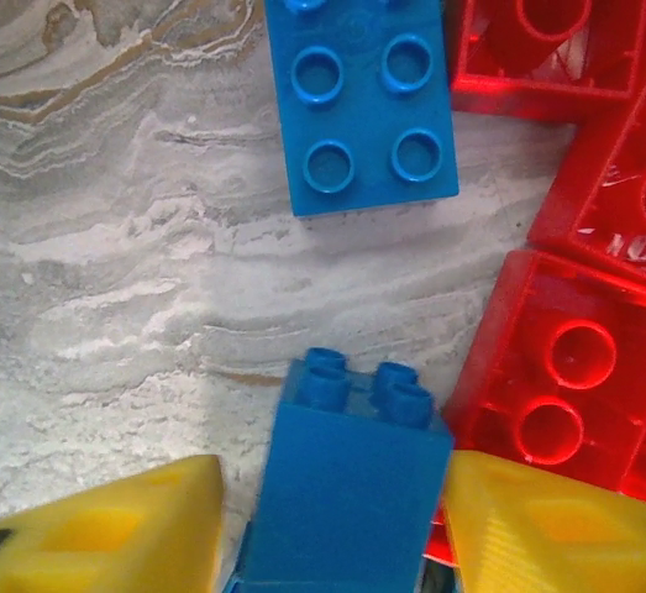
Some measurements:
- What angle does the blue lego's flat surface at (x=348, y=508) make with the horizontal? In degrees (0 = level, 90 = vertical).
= 2°
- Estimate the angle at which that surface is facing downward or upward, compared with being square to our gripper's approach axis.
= upward by 21°
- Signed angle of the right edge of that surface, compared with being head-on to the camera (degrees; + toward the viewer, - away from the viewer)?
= -4
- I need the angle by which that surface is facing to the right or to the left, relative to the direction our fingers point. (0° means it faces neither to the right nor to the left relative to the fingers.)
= to the right by 2°
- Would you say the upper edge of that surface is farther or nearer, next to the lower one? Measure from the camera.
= nearer
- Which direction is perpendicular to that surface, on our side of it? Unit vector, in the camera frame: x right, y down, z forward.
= x=0.01, y=0.08, z=-1.00
